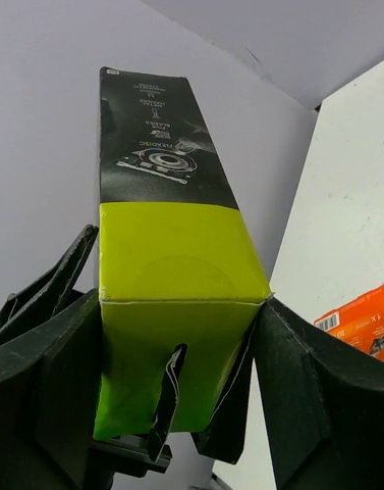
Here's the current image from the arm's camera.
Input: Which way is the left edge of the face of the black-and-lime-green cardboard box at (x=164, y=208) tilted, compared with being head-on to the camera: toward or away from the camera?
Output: toward
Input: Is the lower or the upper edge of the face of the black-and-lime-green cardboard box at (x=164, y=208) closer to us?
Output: lower
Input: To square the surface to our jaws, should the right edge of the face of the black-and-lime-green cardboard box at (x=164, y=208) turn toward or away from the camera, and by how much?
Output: turn it toward the camera by 7°
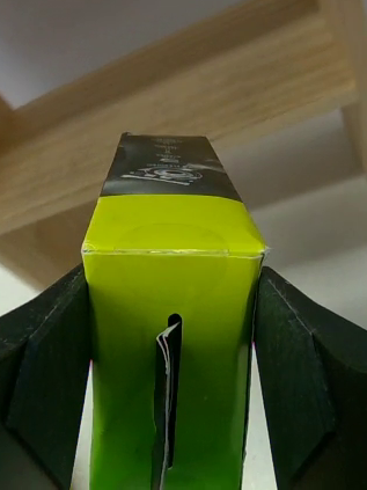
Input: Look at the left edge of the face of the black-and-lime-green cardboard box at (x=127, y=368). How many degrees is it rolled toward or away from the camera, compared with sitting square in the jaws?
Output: away by 1°
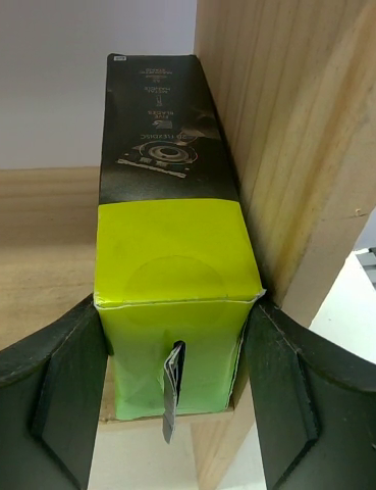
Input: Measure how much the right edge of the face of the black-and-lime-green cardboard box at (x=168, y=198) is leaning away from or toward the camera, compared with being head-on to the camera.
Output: away by 2°
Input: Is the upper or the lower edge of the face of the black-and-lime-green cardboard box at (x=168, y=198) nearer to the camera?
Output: lower
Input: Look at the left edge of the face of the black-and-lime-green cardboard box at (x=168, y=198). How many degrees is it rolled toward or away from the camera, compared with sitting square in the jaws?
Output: toward by 2°
